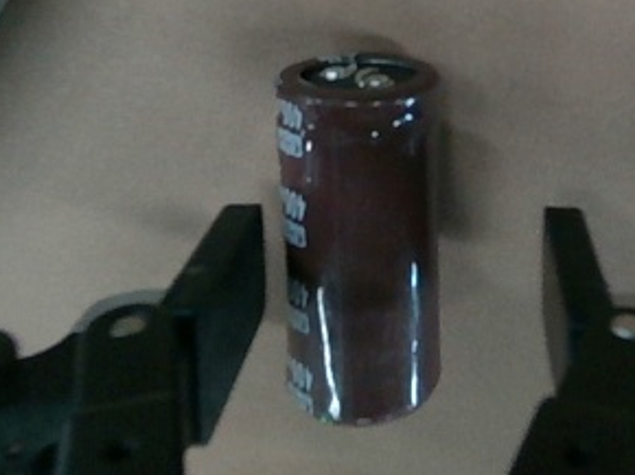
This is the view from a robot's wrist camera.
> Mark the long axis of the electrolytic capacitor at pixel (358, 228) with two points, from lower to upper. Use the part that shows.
(359, 425) and (357, 53)
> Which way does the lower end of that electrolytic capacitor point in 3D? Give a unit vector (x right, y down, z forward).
(0.03, 0.89, 0.46)
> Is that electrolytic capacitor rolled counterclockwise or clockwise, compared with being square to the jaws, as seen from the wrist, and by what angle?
2° clockwise
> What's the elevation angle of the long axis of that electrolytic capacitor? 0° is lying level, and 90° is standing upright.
1°
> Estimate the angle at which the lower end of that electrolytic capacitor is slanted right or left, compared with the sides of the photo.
0°
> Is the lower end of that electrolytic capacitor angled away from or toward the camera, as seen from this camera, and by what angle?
28° away
